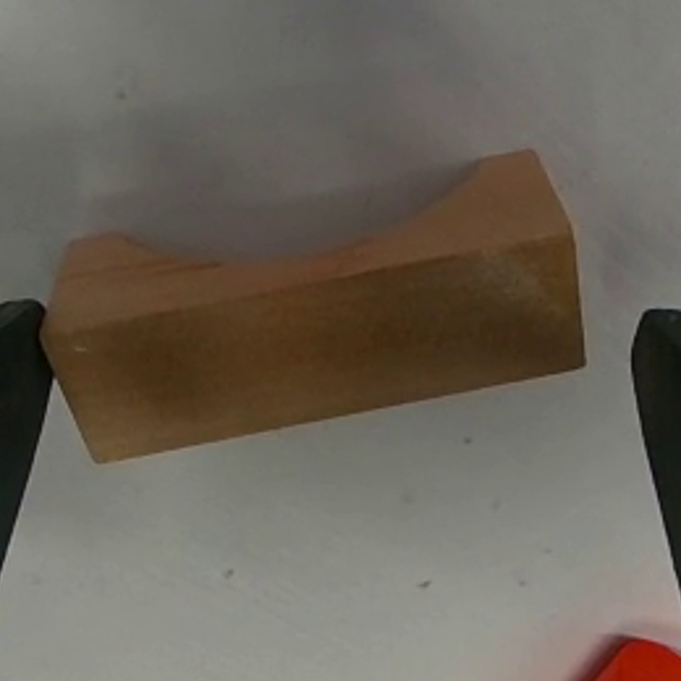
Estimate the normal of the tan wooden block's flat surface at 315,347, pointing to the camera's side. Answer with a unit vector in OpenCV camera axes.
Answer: (0.05, 0.56, -0.82)
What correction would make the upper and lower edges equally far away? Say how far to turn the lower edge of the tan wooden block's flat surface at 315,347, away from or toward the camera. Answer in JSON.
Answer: {"turn": "toward", "degrees": 35}
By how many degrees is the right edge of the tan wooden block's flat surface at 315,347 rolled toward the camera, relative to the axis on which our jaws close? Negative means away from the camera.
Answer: -5
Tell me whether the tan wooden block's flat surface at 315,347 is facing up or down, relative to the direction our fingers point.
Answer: up
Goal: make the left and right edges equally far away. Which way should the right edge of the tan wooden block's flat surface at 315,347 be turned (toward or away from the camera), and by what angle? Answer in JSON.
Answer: {"turn": "toward", "degrees": 2}
